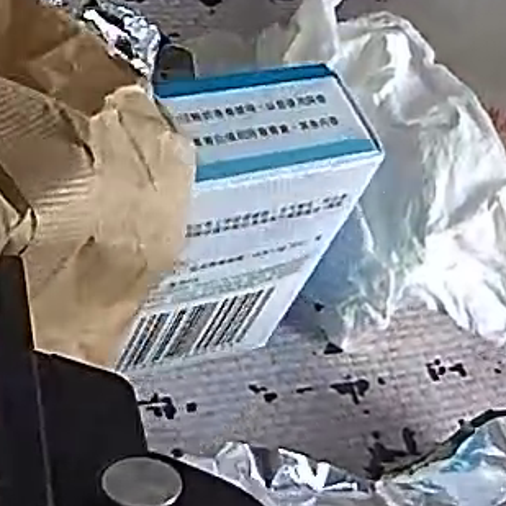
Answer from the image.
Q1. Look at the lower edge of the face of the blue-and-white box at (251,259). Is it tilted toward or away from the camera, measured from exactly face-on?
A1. away

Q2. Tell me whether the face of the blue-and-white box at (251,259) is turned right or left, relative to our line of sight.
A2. right

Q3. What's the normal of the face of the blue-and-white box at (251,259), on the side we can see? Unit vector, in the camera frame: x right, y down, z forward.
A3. [0.39, 0.79, -0.48]

